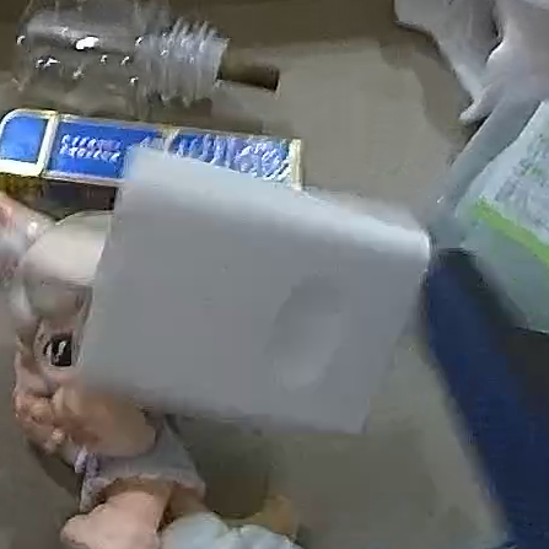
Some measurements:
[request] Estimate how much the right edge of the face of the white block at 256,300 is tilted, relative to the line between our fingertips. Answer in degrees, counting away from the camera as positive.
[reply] 2
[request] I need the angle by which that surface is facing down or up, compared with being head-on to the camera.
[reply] Down by 8°
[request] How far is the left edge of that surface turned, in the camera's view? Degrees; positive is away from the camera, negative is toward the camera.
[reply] -8
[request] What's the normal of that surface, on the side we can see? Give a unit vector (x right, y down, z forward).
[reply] (0.15, 0.10, -0.98)
